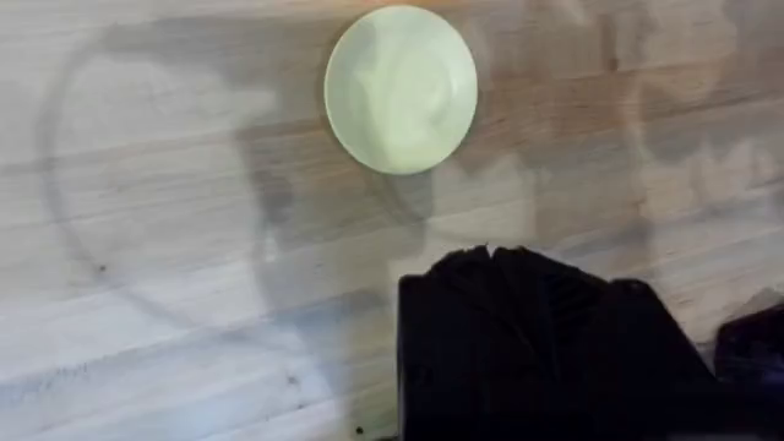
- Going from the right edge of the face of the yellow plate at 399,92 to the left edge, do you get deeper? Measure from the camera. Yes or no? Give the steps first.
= Normal (right, down, forward): (0.27, 0.27, -0.93)
Result: no
